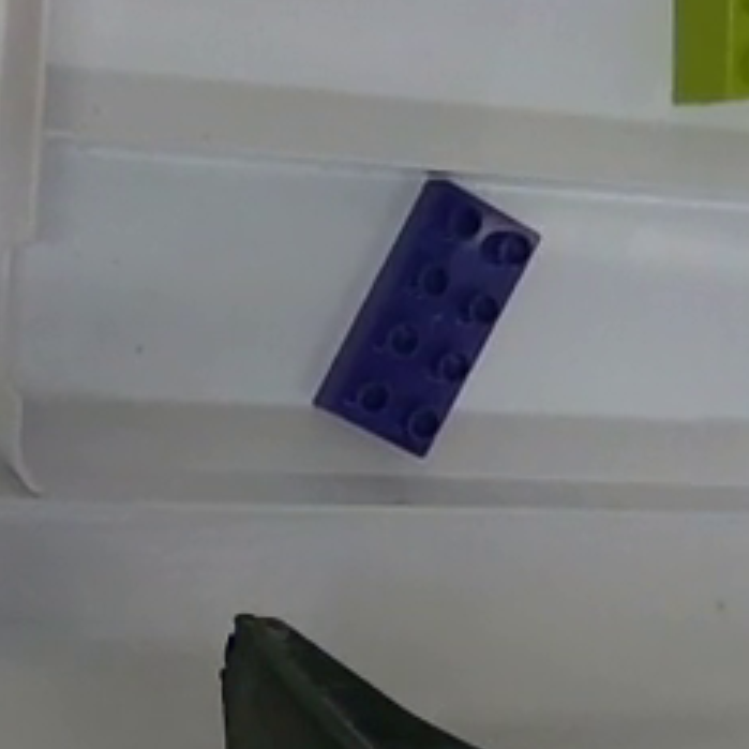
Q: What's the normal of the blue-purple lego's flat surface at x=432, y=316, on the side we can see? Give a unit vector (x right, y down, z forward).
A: [0.42, 0.11, -0.90]
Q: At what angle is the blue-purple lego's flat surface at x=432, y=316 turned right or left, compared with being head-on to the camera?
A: 27 degrees right
